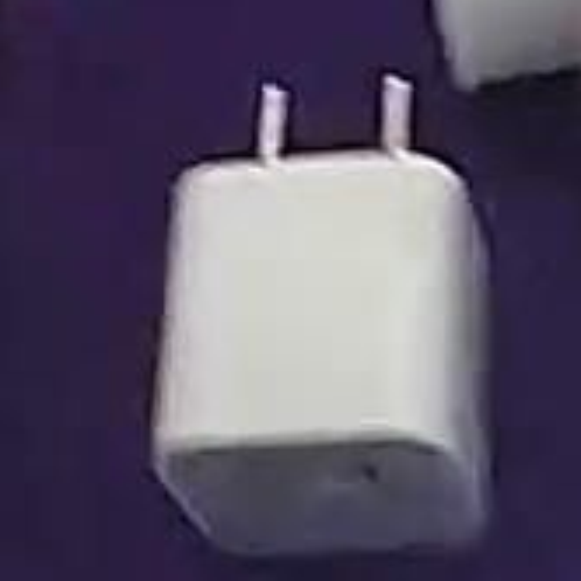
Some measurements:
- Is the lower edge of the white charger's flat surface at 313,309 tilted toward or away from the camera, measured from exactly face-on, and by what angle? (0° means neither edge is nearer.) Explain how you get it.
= Normal (right, down, forward): (-0.29, -0.44, -0.85)
Result: 27 degrees toward
